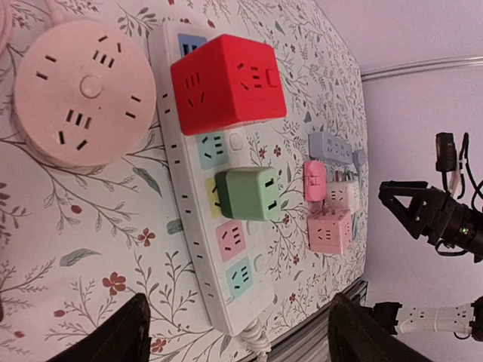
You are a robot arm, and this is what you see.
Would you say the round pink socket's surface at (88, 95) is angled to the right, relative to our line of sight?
yep

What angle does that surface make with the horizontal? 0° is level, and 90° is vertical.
1 deg

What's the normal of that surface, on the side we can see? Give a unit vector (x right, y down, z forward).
(0.76, -0.02, -0.65)

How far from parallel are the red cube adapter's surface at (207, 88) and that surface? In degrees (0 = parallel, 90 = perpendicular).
89 deg

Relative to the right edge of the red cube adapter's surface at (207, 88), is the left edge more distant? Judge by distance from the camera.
yep

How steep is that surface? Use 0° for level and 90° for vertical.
89 deg

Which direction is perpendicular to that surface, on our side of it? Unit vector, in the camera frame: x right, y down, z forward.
(-0.64, 0.25, -0.73)

